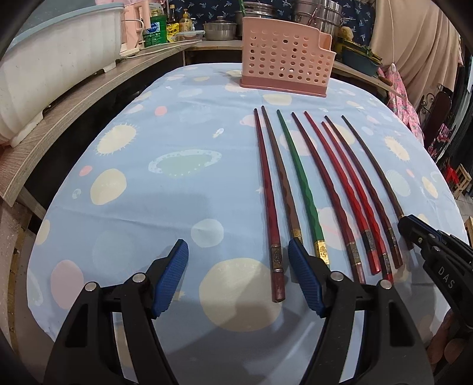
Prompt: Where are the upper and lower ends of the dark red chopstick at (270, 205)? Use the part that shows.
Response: (254, 108) and (279, 301)

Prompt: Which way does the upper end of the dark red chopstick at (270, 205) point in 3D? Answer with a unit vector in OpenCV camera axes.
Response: [0.00, -0.79, 0.61]

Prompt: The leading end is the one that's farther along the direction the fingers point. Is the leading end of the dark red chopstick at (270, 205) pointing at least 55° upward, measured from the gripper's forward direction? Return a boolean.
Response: false

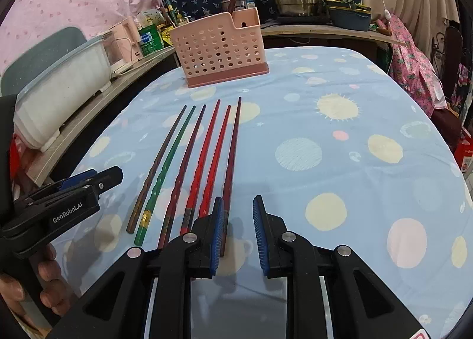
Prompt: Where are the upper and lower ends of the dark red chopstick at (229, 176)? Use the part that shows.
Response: (239, 96) and (221, 256)

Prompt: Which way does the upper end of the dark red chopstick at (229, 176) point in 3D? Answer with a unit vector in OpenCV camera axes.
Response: [0.07, -0.77, 0.64]

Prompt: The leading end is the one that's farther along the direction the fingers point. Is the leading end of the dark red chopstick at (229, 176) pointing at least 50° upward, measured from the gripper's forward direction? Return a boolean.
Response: false

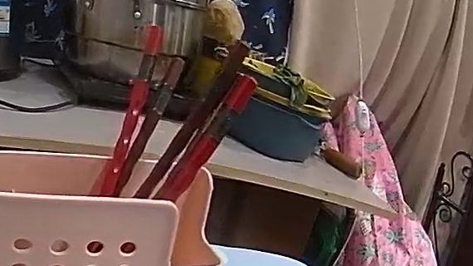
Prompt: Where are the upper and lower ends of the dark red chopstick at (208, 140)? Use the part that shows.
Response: (252, 76) and (162, 204)

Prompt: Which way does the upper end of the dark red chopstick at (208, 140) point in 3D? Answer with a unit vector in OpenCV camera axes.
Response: [0.61, -0.78, 0.10]

